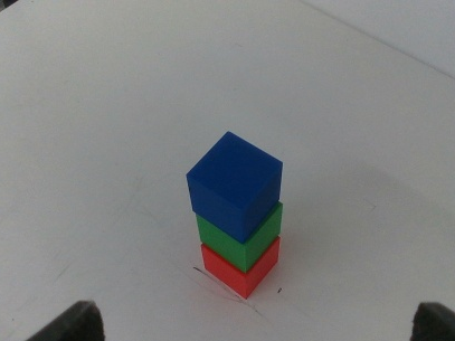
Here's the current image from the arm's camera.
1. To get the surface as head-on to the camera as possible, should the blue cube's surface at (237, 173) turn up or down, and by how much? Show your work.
Normal (right, down, forward): [-0.03, -0.52, -0.85]
Result: Turn it 31 degrees down.
